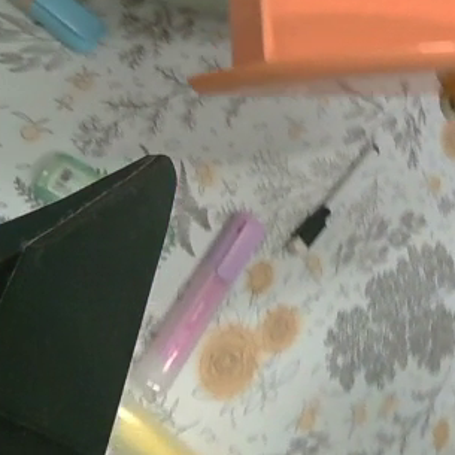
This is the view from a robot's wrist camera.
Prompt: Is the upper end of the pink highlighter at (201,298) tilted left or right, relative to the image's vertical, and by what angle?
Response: 33° right.

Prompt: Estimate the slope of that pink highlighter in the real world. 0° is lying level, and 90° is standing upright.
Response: 6°.

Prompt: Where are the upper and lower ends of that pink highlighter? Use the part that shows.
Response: (253,216) and (142,390)

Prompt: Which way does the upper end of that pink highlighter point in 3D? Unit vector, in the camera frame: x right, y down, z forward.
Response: x=0.54, y=-0.83, z=0.14

